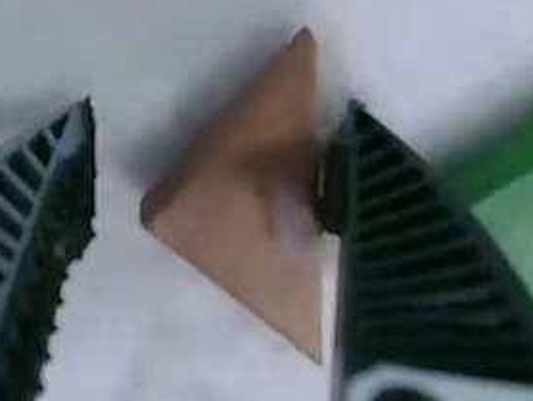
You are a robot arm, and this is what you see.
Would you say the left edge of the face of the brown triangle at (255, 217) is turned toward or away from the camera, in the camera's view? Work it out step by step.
Normal (right, down, forward): (0.23, 0.46, -0.86)
Result: Toward
